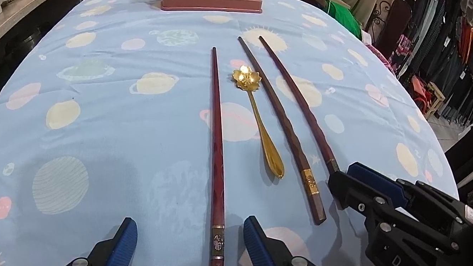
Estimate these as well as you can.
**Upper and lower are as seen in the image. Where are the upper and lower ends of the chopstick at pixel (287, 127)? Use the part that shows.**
(239, 37) and (321, 223)

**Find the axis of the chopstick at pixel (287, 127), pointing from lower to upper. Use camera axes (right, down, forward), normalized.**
[-0.21, -0.77, 0.60]

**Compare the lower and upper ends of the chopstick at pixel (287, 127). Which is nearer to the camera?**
lower

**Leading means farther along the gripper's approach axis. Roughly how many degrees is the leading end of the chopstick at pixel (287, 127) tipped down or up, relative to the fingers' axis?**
up by 43 deg

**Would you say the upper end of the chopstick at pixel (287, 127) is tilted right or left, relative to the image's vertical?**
left

